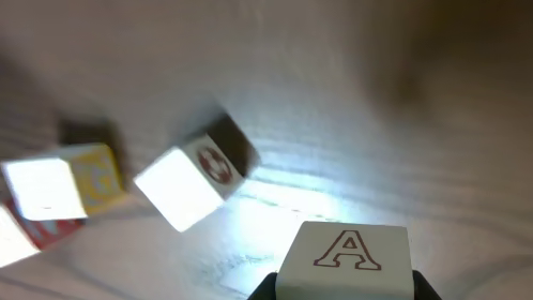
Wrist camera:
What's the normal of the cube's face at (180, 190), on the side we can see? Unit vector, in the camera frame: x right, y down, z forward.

(-0.25, 0.21, -0.95)

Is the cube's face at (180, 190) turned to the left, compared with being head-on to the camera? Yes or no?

Yes.

